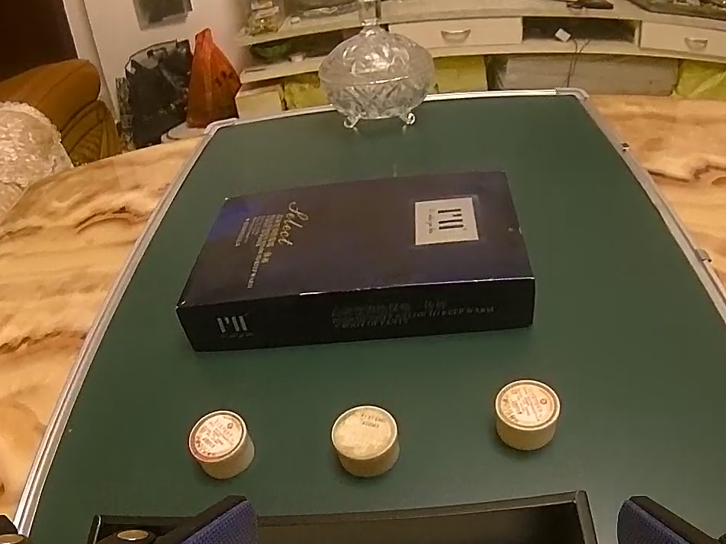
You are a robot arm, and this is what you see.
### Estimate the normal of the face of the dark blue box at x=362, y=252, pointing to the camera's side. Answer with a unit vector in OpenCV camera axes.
x=-0.14, y=-0.78, z=-0.61

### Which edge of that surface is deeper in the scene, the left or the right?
left

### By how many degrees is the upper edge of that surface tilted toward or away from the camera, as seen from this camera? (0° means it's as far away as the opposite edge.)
54 deg away

